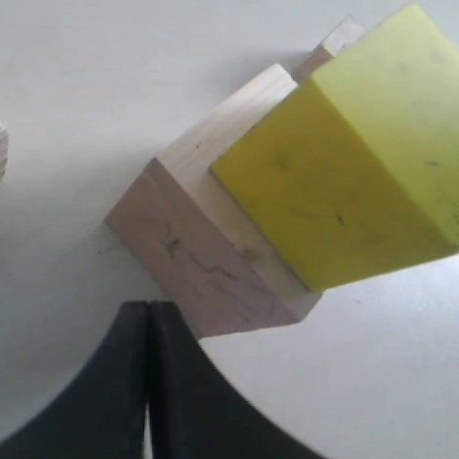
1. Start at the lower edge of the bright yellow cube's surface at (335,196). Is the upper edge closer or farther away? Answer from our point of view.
closer
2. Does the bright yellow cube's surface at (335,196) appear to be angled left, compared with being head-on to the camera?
yes
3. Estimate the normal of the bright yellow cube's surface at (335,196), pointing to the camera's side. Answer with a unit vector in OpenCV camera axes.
x=-0.62, y=0.58, z=-0.53
